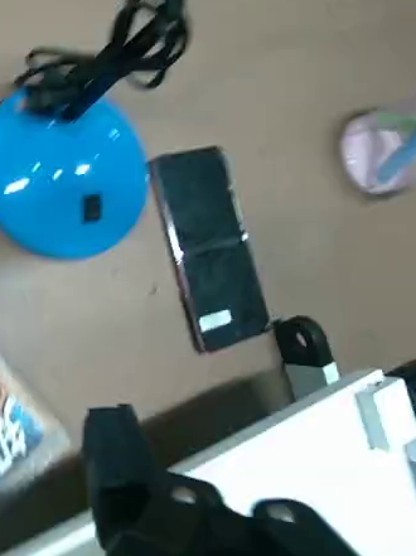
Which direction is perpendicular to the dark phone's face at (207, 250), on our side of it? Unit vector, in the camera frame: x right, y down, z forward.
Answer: x=0.59, y=-0.14, z=-0.79
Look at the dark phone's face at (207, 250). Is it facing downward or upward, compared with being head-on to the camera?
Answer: Up
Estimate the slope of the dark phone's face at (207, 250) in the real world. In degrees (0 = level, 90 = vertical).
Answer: 1 deg
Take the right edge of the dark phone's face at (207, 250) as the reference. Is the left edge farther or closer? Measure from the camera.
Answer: Closer
